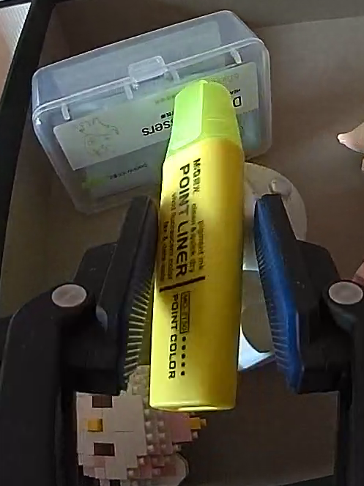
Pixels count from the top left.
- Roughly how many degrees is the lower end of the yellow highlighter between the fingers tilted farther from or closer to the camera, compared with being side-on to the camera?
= closer by 22°
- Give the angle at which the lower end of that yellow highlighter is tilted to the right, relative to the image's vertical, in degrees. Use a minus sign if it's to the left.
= -4
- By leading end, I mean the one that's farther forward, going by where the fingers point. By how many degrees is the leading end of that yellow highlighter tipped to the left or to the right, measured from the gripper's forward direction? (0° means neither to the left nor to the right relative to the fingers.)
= right by 4°
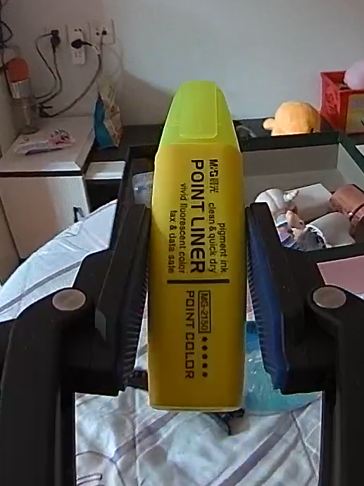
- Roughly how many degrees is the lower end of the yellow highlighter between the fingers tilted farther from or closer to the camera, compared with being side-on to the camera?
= closer by 16°
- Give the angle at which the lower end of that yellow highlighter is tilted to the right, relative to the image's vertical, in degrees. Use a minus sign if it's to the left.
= -1
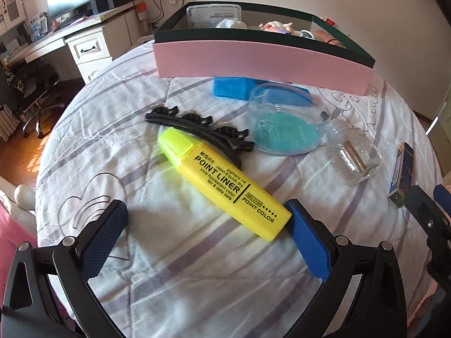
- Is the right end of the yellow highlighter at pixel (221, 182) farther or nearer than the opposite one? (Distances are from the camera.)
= nearer
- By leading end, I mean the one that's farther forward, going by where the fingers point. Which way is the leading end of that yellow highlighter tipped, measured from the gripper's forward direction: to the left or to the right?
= left
